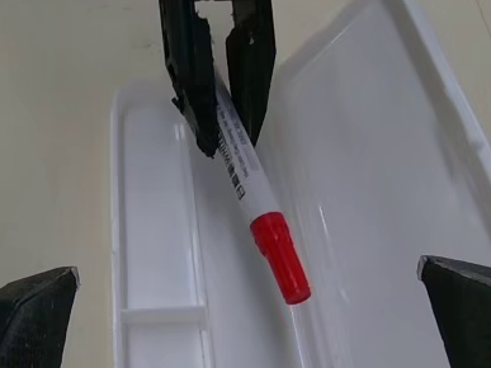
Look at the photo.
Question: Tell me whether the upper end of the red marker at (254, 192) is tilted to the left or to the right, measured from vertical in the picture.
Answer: Left.

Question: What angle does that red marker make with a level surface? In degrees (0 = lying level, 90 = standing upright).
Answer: 7 degrees.

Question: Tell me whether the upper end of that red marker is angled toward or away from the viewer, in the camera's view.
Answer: Away.

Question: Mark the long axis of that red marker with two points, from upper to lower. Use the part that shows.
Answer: (209, 79) and (298, 303)

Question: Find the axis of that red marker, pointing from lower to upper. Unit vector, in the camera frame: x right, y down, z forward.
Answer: (-0.34, -0.86, 0.37)

